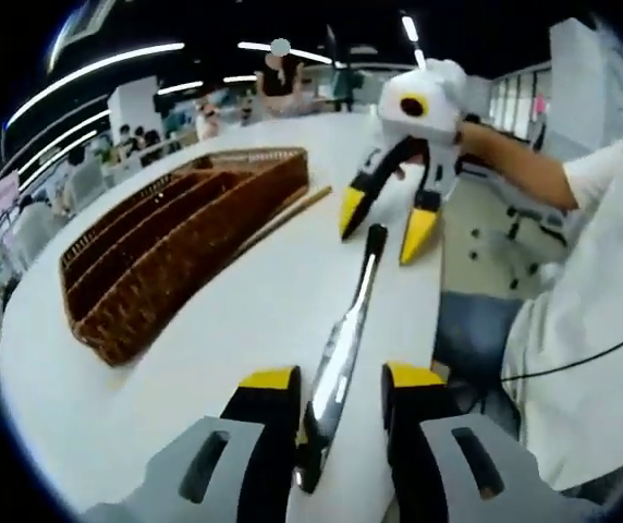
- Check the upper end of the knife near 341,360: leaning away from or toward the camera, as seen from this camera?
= Away.
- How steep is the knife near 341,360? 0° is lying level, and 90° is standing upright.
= 0 degrees.
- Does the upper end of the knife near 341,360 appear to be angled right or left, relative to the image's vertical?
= Right.
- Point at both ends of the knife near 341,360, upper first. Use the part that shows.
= 379,225 and 294,489
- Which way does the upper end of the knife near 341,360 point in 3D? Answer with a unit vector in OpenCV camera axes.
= x=0.35, y=-0.63, z=0.69
